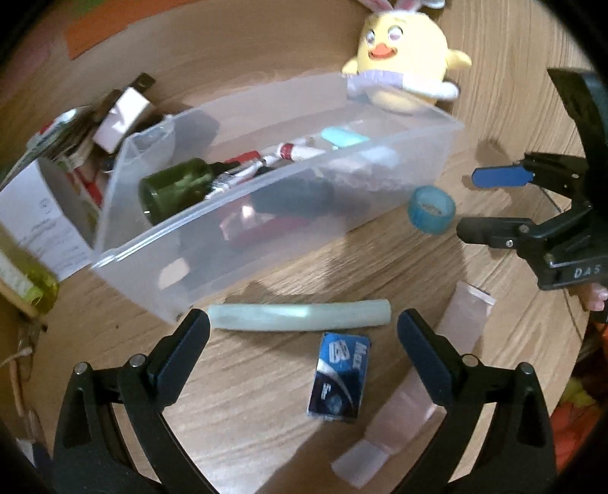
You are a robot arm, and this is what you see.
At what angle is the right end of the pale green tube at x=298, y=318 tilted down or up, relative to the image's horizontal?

2° up.

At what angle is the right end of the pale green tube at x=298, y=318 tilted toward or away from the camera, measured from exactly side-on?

6° toward the camera.

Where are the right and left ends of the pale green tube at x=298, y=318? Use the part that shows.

x=391, y=311 and x=205, y=317

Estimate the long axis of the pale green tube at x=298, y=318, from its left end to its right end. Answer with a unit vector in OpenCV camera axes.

x=1.00, y=-0.06, z=-0.06

